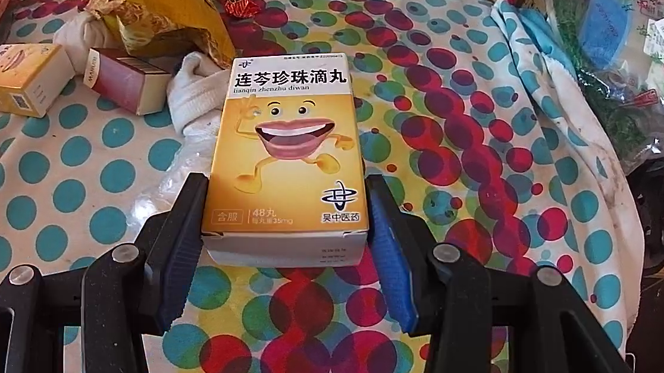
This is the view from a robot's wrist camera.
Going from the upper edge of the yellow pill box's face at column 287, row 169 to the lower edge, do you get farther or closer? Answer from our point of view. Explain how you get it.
Normal (right, down, forward): x=0.03, y=-0.47, z=-0.88
Result: closer
